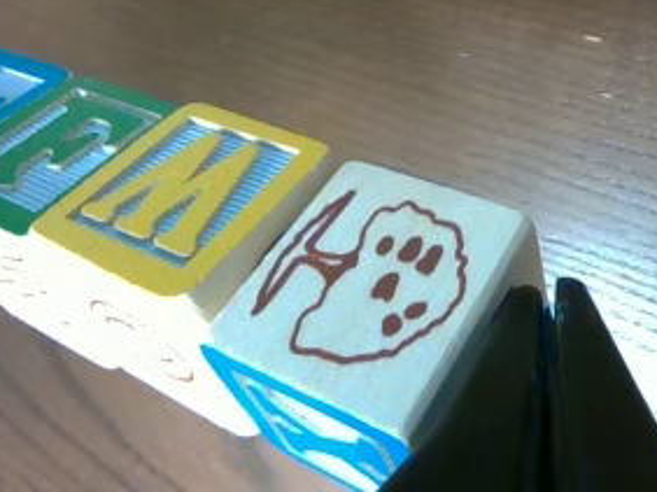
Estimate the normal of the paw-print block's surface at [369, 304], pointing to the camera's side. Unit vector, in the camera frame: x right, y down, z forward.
[-0.31, -0.58, -0.76]

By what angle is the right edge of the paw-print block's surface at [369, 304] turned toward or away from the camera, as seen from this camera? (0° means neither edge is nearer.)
toward by 19 degrees

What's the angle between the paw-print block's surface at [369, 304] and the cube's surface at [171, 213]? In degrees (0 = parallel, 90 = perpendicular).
5 degrees

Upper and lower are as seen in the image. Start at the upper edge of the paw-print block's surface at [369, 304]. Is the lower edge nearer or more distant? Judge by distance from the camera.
nearer

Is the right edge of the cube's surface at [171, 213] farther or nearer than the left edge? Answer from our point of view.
nearer

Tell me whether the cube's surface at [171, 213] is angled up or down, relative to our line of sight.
up

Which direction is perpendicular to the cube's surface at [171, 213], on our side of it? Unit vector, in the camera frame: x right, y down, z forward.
[-0.29, -0.65, -0.70]

